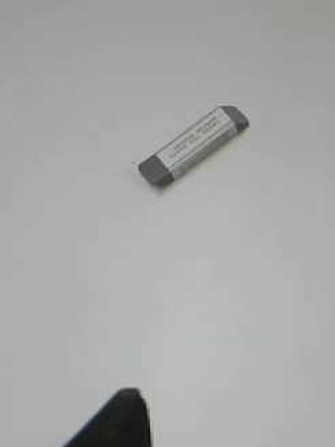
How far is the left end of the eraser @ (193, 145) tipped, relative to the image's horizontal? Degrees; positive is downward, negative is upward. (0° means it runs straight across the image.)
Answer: 37
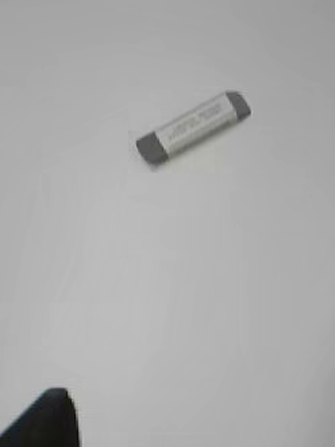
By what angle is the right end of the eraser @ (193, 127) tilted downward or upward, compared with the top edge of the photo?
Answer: 28 degrees upward.
